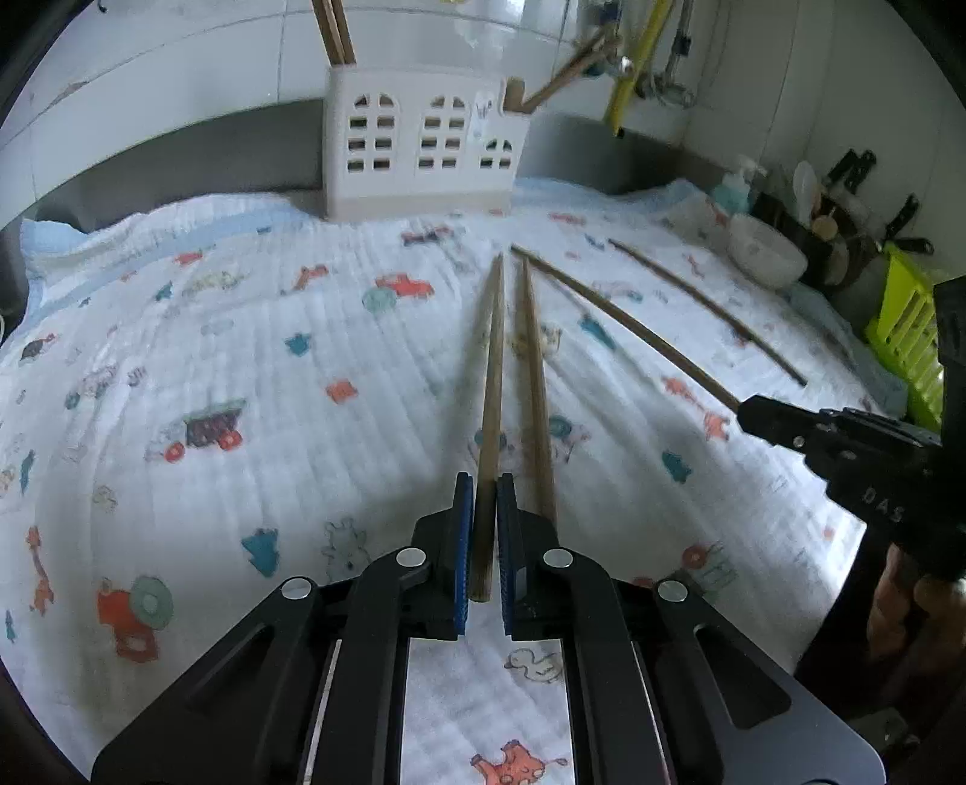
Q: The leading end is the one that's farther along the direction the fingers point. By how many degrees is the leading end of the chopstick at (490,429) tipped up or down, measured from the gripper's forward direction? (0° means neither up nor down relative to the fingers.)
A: 28 degrees up.
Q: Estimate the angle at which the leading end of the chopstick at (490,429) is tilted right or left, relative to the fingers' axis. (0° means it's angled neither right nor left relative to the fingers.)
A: 4 degrees right.
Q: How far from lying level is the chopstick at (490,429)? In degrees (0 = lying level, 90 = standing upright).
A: 3 degrees.
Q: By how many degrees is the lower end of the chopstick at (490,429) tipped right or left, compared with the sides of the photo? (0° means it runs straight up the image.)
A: 4 degrees left.
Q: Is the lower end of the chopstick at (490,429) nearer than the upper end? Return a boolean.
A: True
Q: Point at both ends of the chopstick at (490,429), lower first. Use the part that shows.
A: (479,602) and (501,254)
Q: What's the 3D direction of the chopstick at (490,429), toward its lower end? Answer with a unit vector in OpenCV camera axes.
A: [-0.06, 0.69, -0.72]
